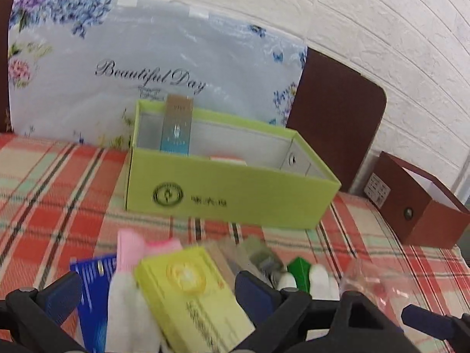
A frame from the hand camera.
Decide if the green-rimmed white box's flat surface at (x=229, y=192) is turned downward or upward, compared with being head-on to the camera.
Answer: down
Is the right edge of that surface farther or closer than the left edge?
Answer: farther
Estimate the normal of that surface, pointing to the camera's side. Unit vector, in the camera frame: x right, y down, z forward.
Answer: (0.23, 0.59, -0.78)
